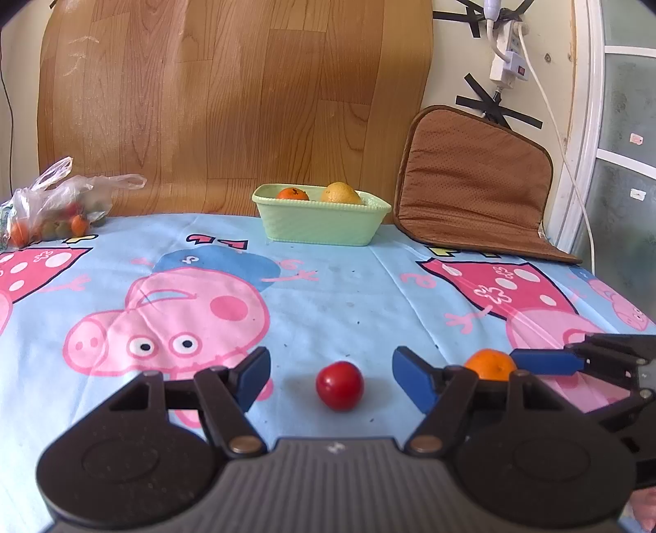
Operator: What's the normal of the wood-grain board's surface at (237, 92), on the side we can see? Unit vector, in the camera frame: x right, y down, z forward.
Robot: [0.09, 0.49, -0.87]
